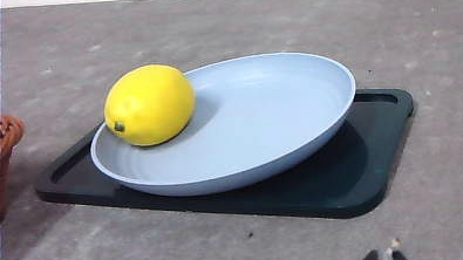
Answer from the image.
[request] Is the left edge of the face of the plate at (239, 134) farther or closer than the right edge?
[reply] Farther.
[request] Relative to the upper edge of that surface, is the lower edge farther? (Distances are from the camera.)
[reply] No.
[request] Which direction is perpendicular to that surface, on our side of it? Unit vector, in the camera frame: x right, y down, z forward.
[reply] [-0.30, -0.82, -0.49]
